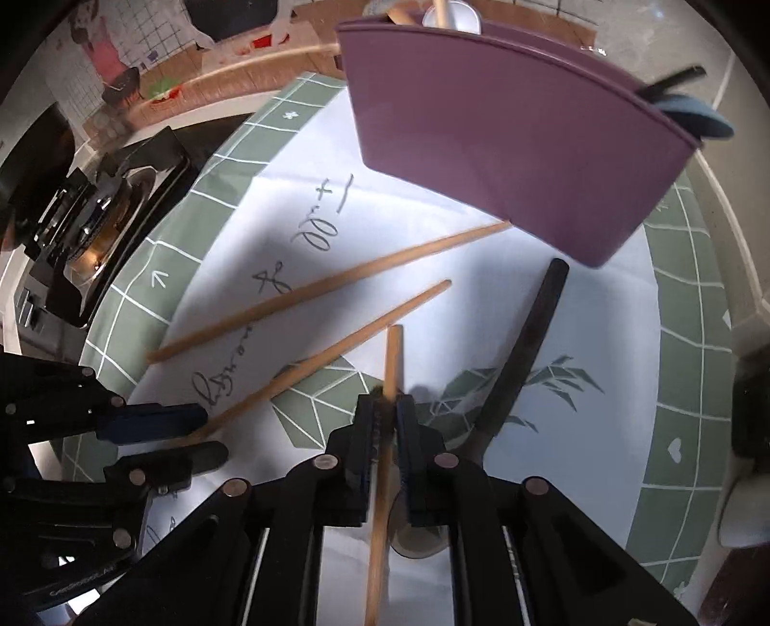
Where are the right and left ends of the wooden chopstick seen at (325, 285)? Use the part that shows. (510, 224) and (148, 362)
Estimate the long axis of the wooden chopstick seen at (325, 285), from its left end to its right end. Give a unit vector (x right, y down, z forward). (0.94, -0.34, 0.04)
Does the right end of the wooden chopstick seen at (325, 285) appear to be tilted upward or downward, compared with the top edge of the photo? up
